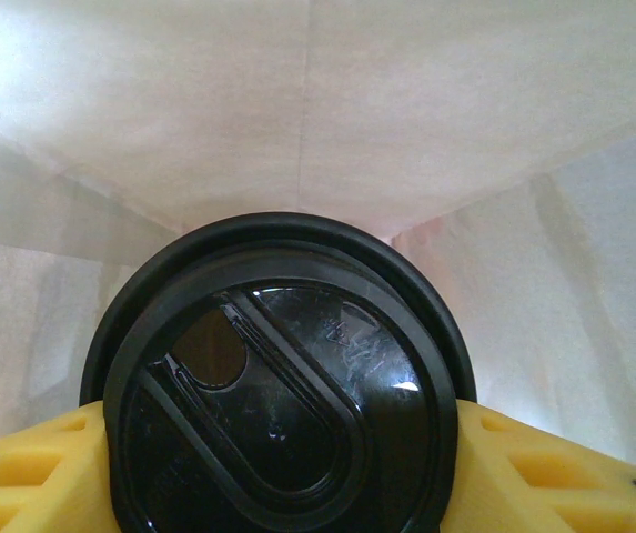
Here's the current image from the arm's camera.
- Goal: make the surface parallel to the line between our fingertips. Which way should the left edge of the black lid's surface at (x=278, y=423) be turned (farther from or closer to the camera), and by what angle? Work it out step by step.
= Normal (right, down, forward): [0.07, -0.03, -1.00]
Line between the fingertips: [1.00, -0.02, 0.07]
Result: 0 deg.
